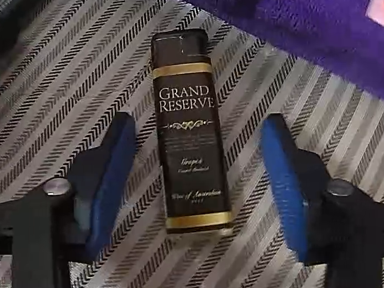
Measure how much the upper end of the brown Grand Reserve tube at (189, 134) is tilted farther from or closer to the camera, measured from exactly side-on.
14 degrees farther from the camera
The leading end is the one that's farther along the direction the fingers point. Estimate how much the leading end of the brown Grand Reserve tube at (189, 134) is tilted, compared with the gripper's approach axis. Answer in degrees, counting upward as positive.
45
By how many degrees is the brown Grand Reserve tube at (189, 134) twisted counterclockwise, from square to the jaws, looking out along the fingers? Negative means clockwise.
10
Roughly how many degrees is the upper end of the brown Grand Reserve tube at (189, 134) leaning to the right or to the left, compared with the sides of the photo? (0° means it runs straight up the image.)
7 degrees to the left
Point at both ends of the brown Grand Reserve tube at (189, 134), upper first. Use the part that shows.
(178, 31) and (202, 236)
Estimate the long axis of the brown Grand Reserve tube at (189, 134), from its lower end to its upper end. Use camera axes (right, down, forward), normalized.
x=-0.11, y=-0.97, z=0.20
